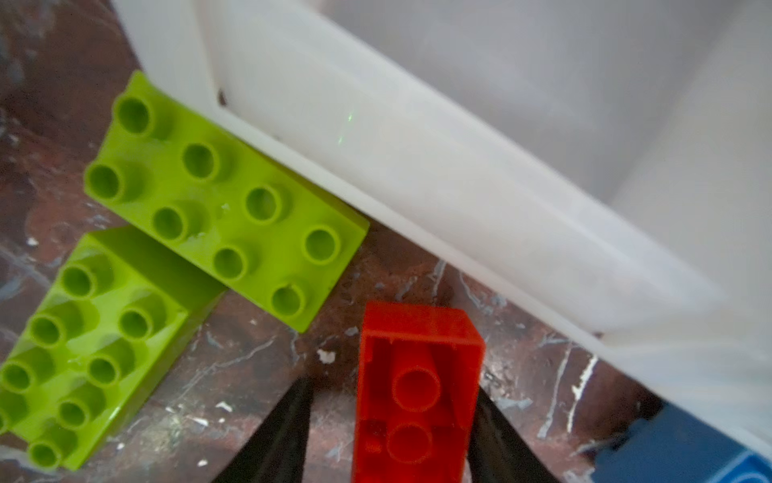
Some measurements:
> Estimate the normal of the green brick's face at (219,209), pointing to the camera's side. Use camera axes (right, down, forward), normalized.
[0.00, 0.21, -0.98]
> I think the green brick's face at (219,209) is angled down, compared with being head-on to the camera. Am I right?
Yes
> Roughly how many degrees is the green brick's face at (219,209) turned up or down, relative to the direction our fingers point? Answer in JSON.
{"direction": "up", "degrees": 14}
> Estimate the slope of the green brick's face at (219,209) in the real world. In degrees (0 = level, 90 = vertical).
0 degrees
